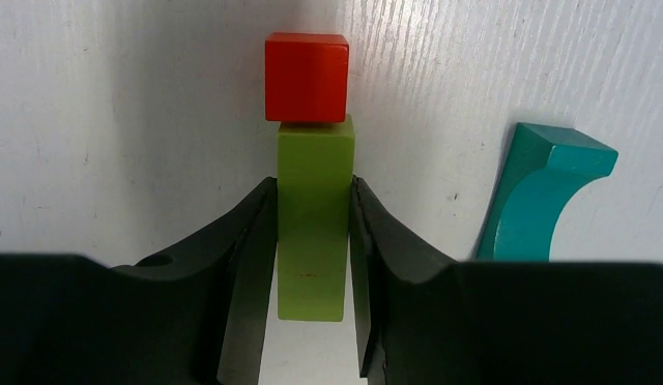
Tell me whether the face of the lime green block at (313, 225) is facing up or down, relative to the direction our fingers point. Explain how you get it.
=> Normal (right, down, forward): (0.00, 0.45, -0.89)
Fingers: (0.01, -0.85, 0.53)
Result: up
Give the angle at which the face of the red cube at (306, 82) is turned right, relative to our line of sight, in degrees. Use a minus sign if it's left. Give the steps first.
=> Normal (right, down, forward): (0.06, 0.44, -0.89)
Result: 0
